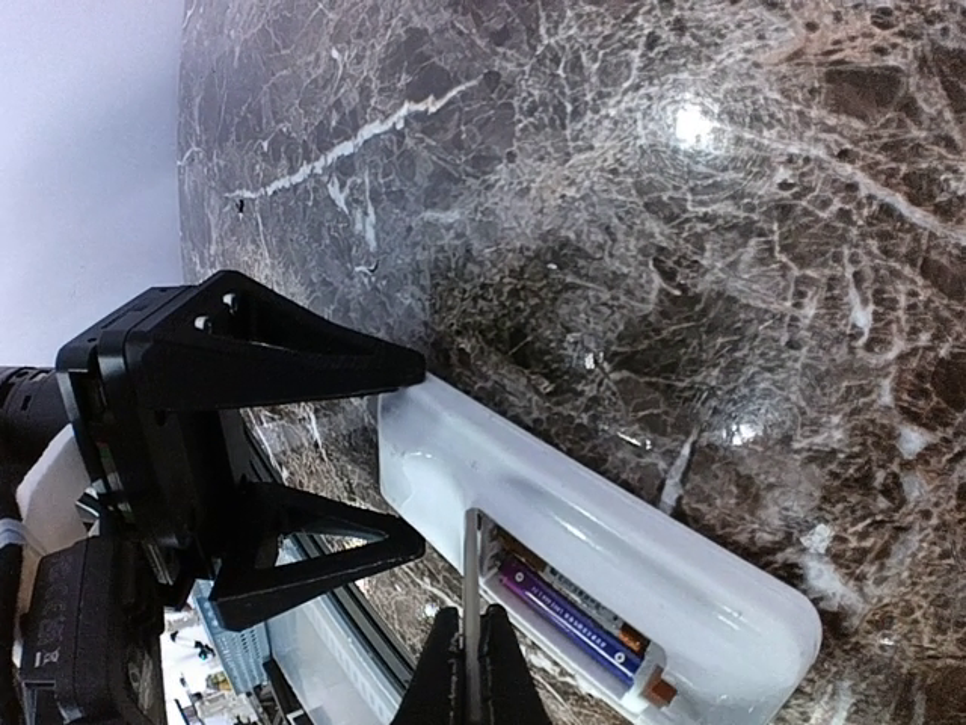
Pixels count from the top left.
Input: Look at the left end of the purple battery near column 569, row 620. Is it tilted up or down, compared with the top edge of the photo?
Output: Up
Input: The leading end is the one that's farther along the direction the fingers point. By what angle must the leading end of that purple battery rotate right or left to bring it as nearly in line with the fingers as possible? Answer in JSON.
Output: {"turn": "right", "degrees": 40}
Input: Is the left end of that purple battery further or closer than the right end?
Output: Further
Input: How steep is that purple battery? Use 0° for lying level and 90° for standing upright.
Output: 1 deg
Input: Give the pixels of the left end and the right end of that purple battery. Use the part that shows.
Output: column 501, row 563 and column 638, row 675
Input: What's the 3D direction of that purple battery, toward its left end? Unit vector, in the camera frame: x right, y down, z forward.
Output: (-0.66, -0.38, 0.65)
